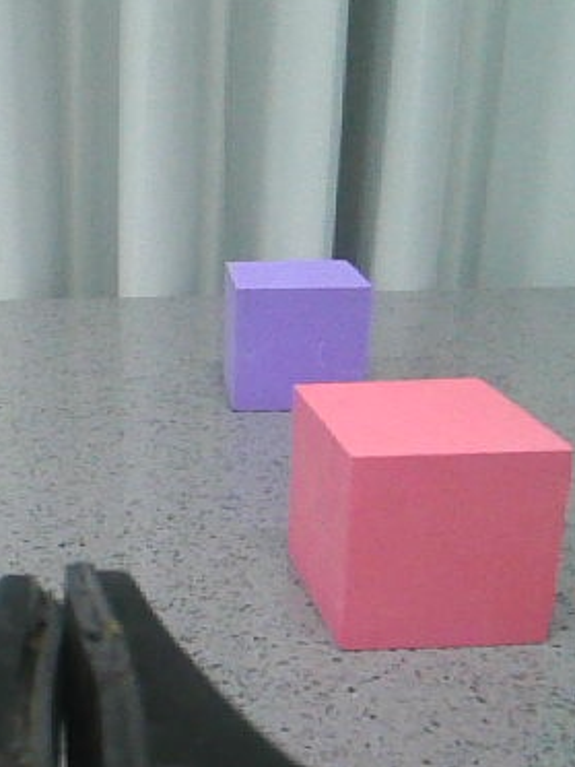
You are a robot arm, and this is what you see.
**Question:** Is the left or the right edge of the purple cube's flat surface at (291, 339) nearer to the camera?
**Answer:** left

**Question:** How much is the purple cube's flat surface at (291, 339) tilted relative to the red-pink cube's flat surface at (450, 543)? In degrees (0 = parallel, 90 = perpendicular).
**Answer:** 4 deg

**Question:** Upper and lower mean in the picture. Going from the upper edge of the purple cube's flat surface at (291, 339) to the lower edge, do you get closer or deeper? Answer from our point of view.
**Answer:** deeper

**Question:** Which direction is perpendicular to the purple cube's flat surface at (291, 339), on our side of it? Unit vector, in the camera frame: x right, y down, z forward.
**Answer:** x=0.15, y=0.34, z=-0.93

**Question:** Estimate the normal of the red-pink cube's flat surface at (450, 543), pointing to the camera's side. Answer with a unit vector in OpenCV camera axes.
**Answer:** x=0.22, y=0.33, z=-0.92

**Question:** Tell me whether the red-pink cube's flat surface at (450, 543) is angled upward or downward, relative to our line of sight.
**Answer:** down

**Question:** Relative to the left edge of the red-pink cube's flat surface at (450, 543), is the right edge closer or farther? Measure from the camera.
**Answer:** farther

